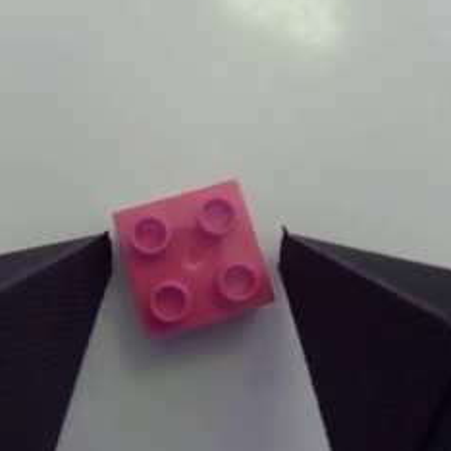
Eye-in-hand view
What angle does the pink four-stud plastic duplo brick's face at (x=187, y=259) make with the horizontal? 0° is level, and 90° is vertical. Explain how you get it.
Normal (right, down, forward): [0.11, -0.06, -0.99]
Up: [0.11, -0.11, -0.99]
Result: 3°.

